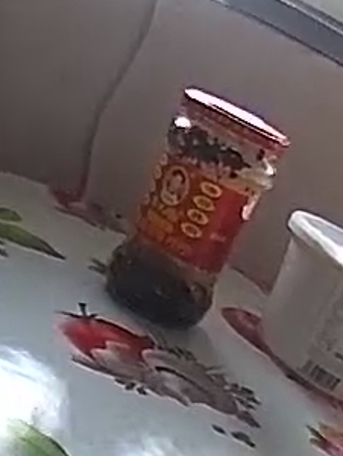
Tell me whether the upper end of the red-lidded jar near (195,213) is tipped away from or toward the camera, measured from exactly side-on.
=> toward the camera
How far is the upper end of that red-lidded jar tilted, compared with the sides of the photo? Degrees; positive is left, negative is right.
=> -25
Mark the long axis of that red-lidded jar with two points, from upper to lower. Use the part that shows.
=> (242,108) and (146,317)
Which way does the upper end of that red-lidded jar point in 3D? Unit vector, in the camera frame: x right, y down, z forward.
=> [0.42, -0.88, -0.21]
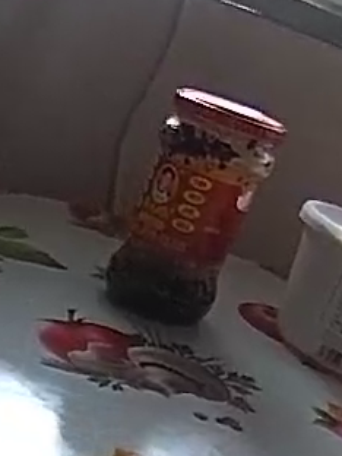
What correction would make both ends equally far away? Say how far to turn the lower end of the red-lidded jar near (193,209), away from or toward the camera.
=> turn it 13 degrees toward the camera
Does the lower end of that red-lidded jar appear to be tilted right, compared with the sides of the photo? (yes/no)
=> no
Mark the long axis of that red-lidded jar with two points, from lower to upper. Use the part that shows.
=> (146,317) and (241,103)
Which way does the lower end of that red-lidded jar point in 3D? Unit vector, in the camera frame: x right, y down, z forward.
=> [-0.37, 0.90, 0.25]
